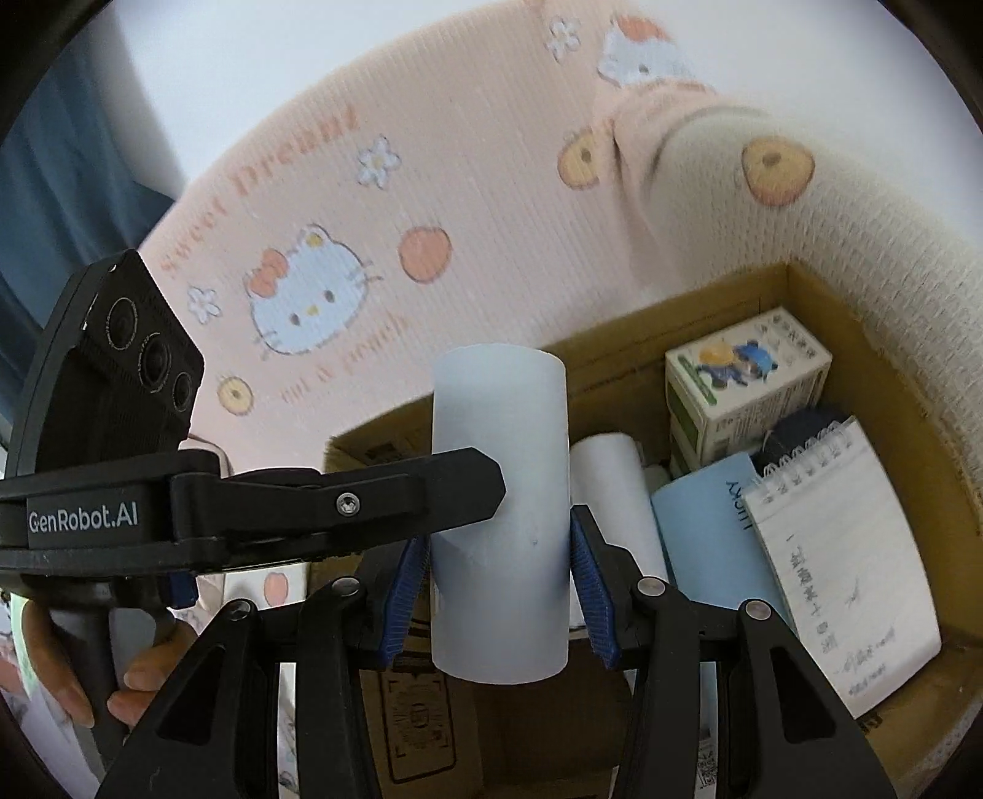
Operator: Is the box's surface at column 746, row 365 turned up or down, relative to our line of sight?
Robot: up
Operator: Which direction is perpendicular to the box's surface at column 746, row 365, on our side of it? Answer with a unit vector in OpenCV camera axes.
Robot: [-0.42, -0.62, -0.66]
